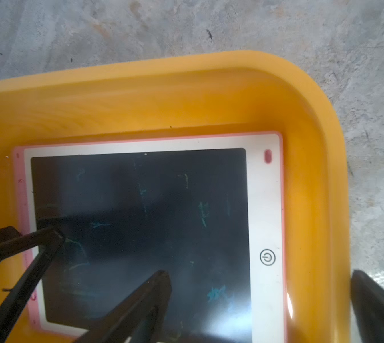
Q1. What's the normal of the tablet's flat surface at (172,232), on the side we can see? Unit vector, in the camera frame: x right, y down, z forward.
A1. [-0.49, 0.07, -0.87]

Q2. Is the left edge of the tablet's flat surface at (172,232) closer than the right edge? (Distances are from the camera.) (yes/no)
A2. no

